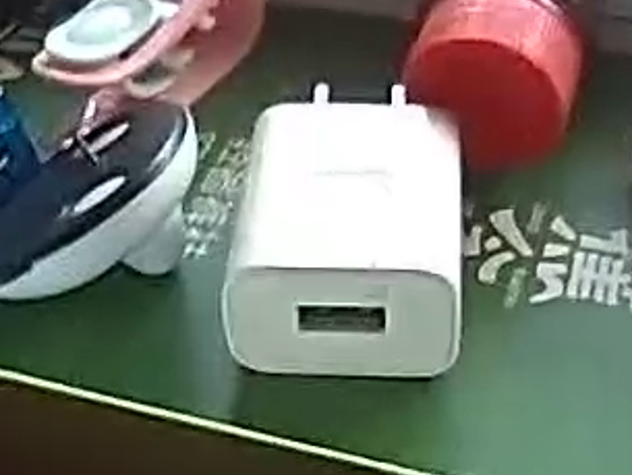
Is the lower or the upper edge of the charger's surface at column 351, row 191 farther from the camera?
The upper edge
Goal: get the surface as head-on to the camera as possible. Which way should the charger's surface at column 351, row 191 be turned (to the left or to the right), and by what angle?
Turn it to the right by 1 deg
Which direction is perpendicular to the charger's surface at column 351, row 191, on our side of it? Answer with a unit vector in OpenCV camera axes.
[-0.03, -0.75, -0.67]
